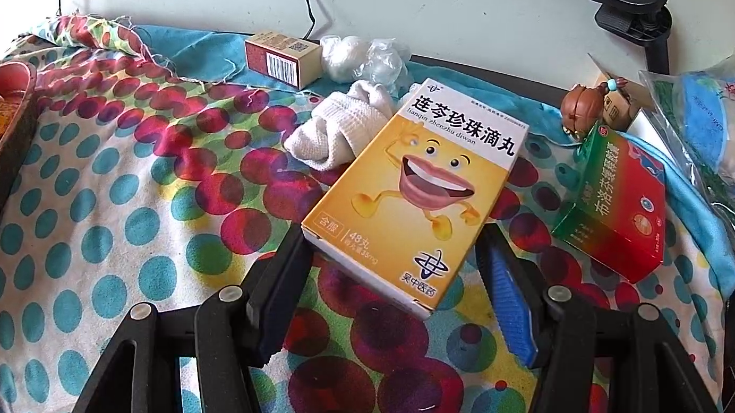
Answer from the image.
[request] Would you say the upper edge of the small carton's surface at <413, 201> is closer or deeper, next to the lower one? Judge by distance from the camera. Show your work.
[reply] Normal (right, down, forward): [-0.03, -0.40, -0.92]
Result: deeper
